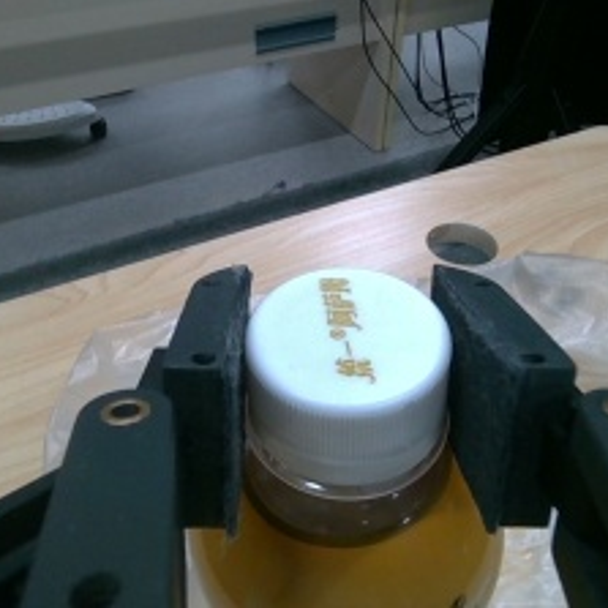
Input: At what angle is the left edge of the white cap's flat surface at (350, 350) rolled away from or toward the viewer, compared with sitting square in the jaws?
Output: 0 degrees
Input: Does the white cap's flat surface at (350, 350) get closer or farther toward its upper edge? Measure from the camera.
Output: farther
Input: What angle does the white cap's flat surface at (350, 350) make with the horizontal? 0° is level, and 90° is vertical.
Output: 6 degrees
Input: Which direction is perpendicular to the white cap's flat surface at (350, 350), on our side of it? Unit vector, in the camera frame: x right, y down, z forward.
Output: x=0.02, y=-0.80, z=-0.61
